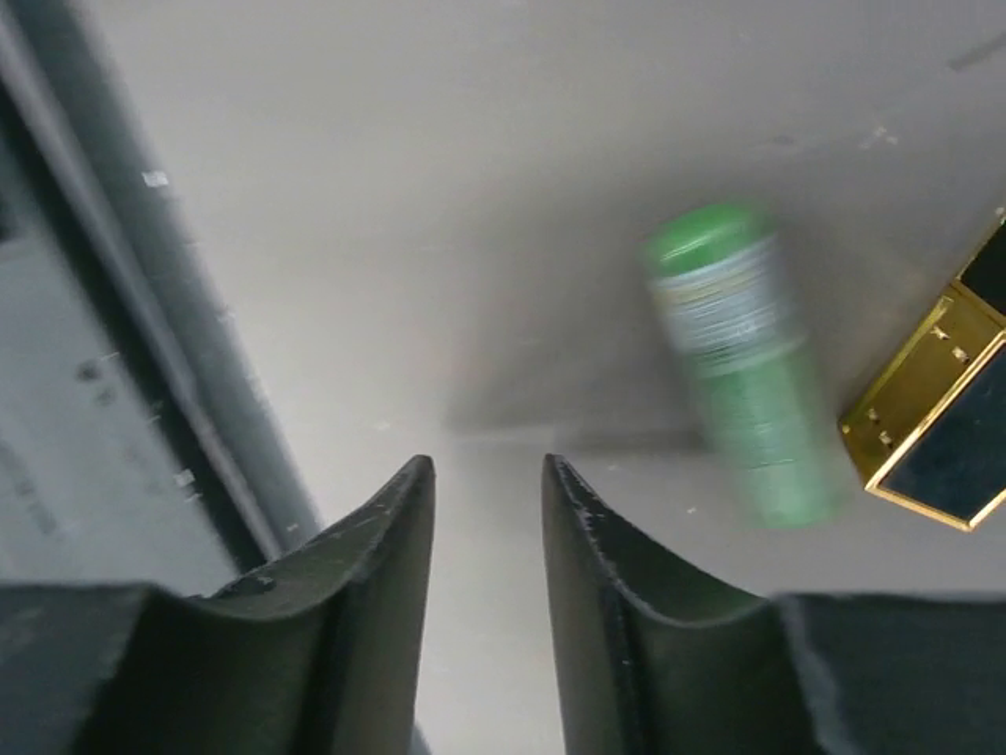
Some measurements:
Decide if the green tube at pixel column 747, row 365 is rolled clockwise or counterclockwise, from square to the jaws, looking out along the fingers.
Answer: counterclockwise
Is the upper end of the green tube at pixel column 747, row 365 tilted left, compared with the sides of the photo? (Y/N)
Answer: Y
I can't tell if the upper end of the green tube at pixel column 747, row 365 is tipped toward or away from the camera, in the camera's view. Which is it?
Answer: toward the camera
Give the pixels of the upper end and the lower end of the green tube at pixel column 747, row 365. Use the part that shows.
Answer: column 692, row 212 and column 804, row 525
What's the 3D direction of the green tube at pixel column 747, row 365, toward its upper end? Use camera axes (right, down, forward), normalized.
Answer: x=-0.44, y=-0.84, z=-0.32
